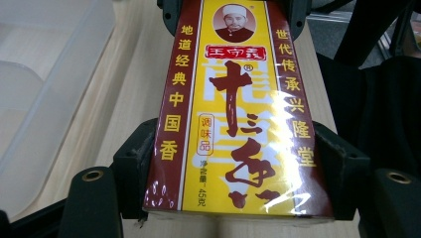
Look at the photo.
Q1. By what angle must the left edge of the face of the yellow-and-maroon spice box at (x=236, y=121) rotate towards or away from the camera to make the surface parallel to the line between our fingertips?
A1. Turn it away from the camera by 1 degree.

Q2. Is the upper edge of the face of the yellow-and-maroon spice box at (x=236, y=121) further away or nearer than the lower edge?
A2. Further away.

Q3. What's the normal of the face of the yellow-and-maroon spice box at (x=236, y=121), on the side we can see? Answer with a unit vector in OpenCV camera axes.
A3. (0.03, -0.48, -0.88)

